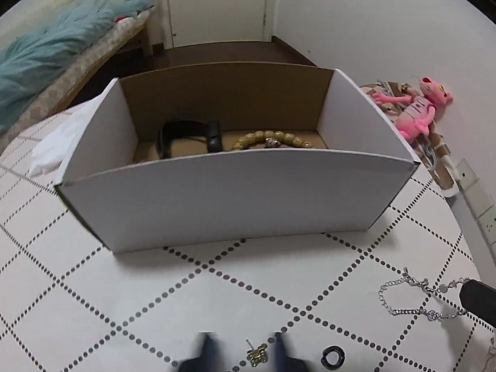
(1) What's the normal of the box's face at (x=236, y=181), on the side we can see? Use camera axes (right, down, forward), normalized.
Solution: (0.14, 0.75, -0.64)
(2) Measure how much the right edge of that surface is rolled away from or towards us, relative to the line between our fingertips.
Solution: 7° away
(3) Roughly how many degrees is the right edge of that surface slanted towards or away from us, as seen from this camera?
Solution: 10° away
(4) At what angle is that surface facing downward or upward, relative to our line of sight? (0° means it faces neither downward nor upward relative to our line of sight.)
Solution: 48° down
